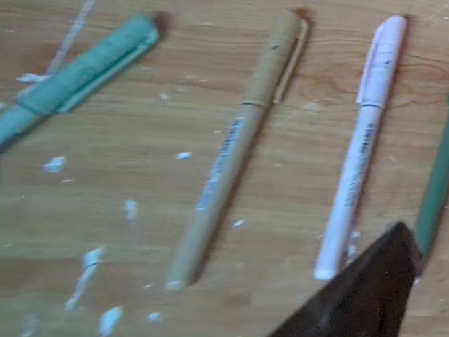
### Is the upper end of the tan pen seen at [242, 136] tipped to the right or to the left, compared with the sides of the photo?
Right.

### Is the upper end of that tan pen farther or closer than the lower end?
Farther.

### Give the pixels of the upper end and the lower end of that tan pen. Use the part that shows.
[297, 13] and [172, 290]

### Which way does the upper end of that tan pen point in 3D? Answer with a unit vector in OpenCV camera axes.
(0.28, -0.93, 0.22)

